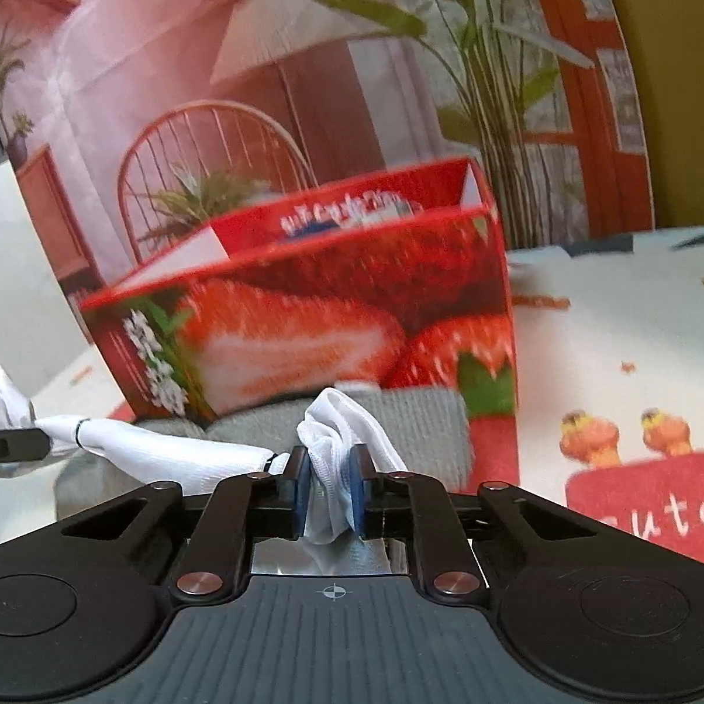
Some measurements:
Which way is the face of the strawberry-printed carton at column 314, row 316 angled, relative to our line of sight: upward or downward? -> downward
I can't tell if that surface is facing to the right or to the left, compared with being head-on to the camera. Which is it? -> to the left
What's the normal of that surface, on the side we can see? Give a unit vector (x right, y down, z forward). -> [-0.23, 0.53, -0.81]
